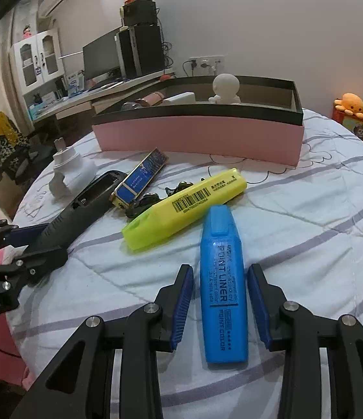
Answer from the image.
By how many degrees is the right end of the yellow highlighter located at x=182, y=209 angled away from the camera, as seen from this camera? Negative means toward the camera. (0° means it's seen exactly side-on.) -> 10
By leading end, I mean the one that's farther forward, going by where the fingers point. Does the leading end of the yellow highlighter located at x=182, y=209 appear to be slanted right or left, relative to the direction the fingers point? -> right
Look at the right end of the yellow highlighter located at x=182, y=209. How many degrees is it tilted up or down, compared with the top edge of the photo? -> 32° up
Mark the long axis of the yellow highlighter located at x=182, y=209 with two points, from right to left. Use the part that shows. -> x=241, y=173 and x=125, y=247
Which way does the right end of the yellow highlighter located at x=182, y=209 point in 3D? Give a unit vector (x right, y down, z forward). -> (0.84, -0.53, 0.15)
